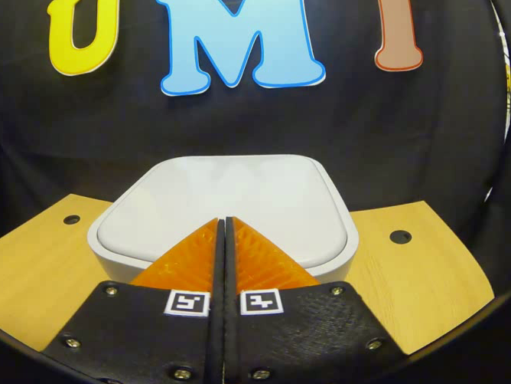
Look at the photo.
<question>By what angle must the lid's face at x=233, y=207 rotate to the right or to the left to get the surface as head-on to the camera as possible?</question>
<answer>turn it 3 degrees right</answer>
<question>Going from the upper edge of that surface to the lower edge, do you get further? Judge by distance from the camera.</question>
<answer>no</answer>
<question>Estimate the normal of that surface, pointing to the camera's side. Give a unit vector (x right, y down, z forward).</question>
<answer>(0.00, -0.86, -0.51)</answer>
